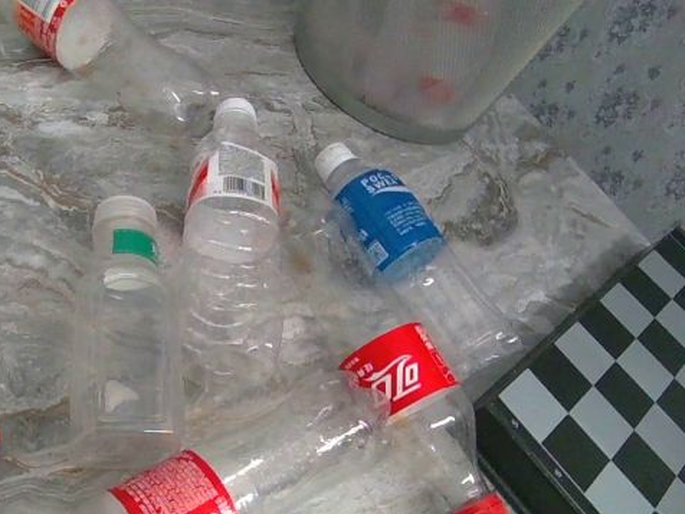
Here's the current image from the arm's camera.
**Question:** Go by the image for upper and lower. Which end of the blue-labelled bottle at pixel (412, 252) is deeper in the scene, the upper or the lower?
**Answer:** Upper.

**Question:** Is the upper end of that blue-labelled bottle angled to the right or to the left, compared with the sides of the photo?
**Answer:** Left.

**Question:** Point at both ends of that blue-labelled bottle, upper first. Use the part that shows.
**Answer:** (329, 144) and (497, 362)

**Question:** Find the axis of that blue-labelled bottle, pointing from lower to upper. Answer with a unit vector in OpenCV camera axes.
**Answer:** (-0.55, -0.77, 0.32)

